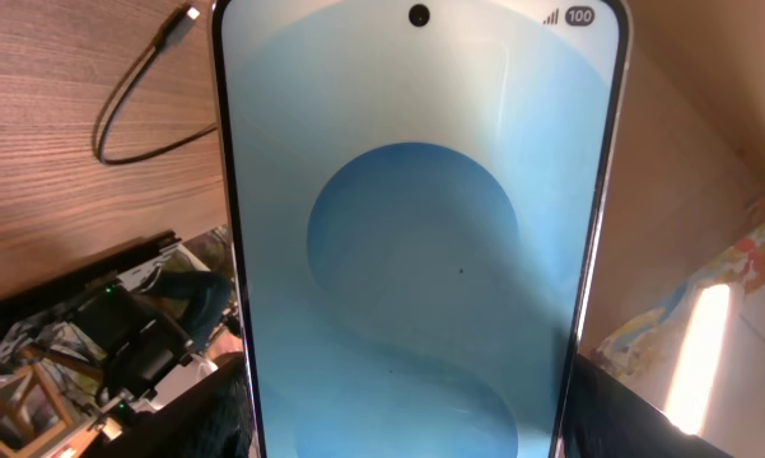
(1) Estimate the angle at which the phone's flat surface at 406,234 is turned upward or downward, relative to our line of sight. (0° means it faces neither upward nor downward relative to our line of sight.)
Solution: 18° down
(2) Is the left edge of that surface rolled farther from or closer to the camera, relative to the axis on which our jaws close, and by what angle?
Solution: 0°
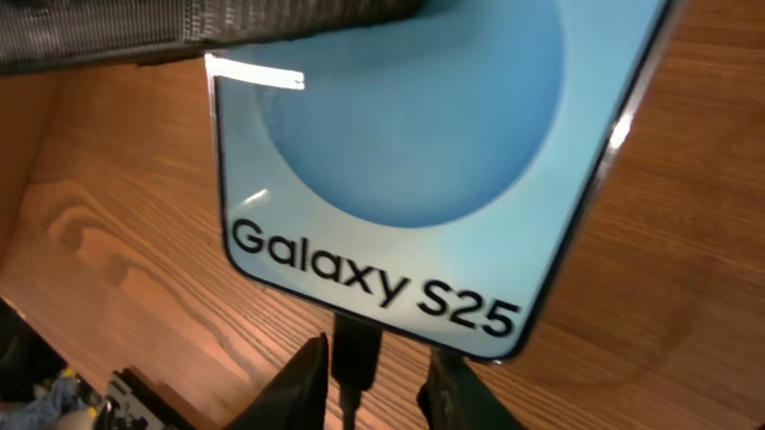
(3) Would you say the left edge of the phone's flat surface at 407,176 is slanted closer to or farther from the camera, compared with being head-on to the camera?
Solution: Farther
